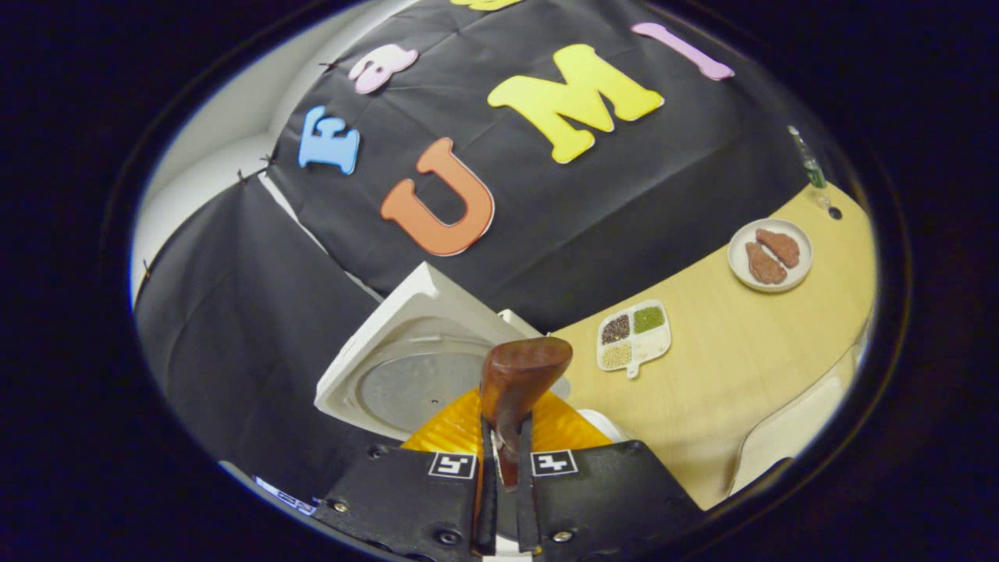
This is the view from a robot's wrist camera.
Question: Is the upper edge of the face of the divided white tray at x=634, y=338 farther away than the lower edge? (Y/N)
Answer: Y

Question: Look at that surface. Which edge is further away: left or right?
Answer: Left.

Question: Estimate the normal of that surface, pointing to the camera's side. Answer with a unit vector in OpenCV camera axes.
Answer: x=-0.69, y=-0.67, z=-0.27

